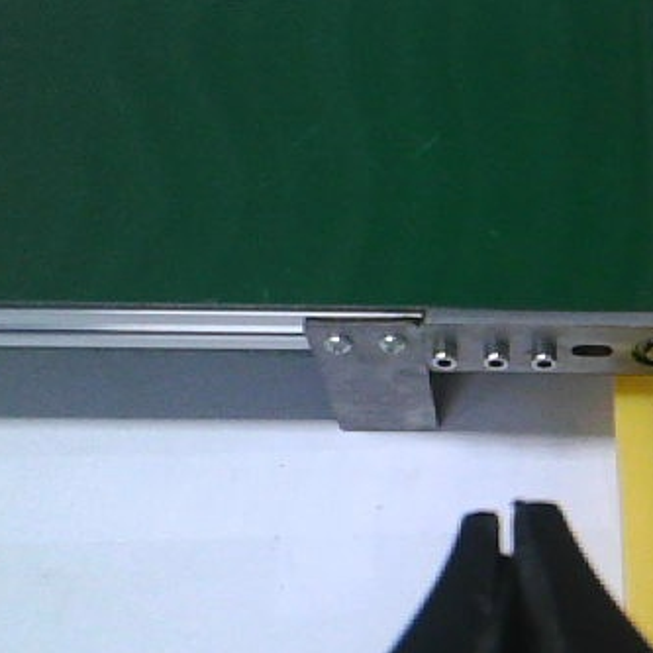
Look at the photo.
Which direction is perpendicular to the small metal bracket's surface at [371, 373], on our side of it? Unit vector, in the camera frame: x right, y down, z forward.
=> (-0.12, 0.86, -0.50)
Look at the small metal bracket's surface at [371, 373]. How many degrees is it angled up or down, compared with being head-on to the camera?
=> Down by 62°.
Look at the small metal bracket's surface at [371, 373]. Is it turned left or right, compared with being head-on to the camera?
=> Left.
